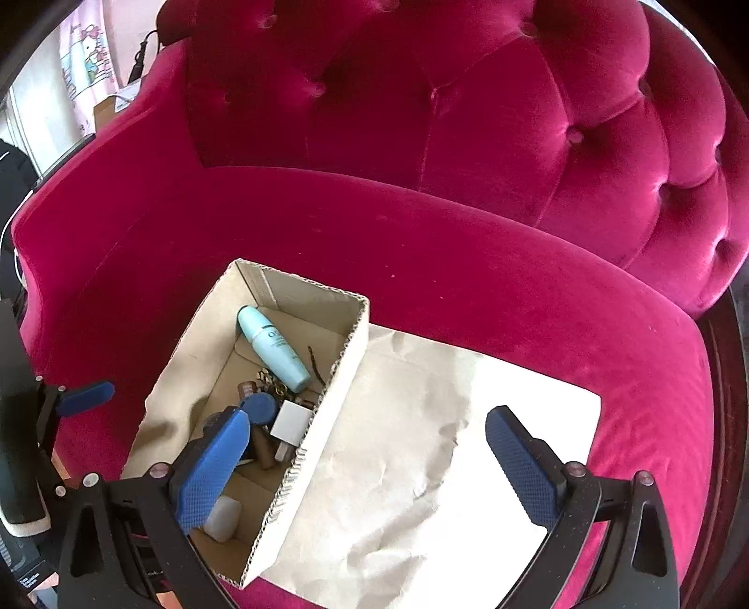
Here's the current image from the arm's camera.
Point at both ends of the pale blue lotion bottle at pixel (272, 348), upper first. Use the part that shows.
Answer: (243, 307) and (304, 388)
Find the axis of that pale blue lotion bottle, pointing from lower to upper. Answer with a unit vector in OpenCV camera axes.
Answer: [-0.68, -0.65, 0.34]
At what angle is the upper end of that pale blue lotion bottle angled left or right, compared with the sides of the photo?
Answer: 37 degrees left
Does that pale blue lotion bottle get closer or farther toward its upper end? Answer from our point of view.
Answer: farther
